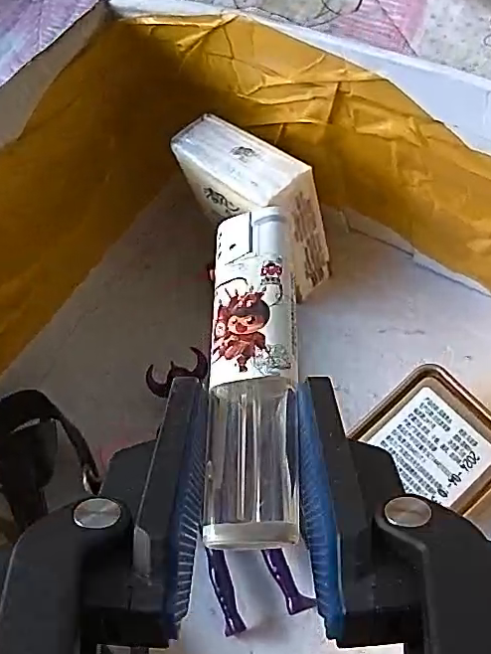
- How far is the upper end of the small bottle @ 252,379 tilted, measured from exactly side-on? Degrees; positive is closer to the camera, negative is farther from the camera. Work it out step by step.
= Ends: upper 250,208; lower 254,549
Axis, lower to upper (right, down, forward): x=-0.01, y=-0.89, z=0.46
Result: -24
